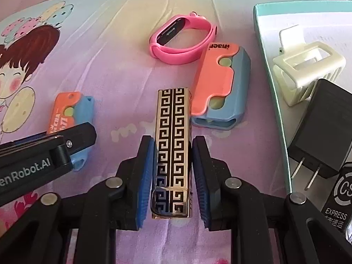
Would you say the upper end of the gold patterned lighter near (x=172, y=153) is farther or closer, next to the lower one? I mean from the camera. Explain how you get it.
Ends: upper (x=175, y=87); lower (x=169, y=218)
Axis, lower to upper (right, down, forward): (0.03, -0.88, 0.47)
Result: farther
